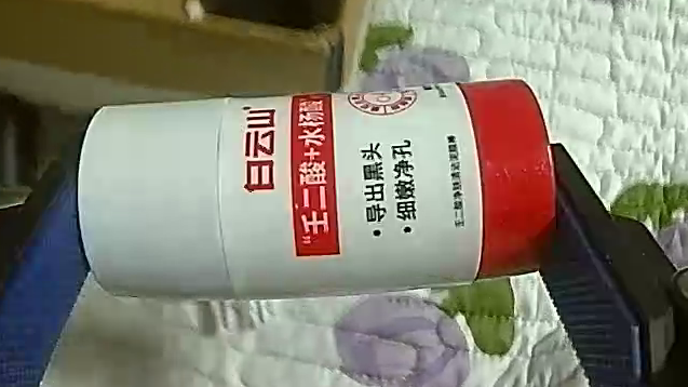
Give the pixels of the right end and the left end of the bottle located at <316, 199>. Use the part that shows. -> <554, 181> and <77, 196>
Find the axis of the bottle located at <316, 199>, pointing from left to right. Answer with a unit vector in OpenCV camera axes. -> x=1.00, y=-0.04, z=-0.01
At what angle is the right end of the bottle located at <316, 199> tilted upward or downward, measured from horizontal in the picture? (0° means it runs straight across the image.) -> Up by 2 degrees
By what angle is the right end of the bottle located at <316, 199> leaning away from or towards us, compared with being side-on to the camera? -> Towards by 3 degrees
